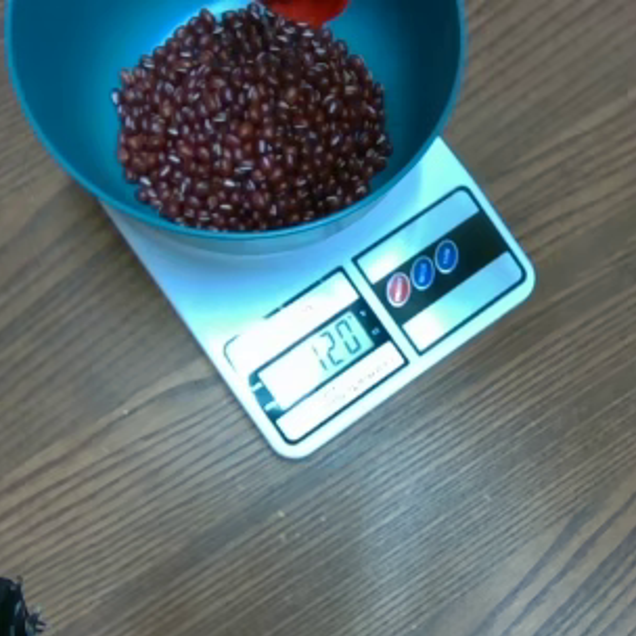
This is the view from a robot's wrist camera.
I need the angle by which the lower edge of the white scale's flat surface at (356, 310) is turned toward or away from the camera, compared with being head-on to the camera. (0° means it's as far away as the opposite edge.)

10 degrees toward

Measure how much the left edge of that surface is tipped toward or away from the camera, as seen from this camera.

7 degrees toward

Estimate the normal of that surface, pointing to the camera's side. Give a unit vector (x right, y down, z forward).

(0.06, -0.17, -0.98)

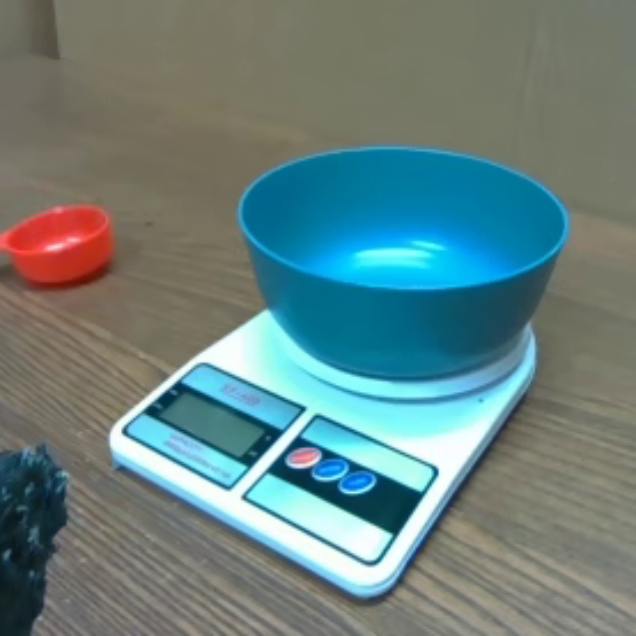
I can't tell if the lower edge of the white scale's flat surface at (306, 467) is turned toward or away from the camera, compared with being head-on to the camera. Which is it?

toward

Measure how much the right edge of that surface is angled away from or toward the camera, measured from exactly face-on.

6 degrees toward

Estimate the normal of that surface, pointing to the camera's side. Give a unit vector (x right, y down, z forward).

(-0.06, -0.78, -0.62)

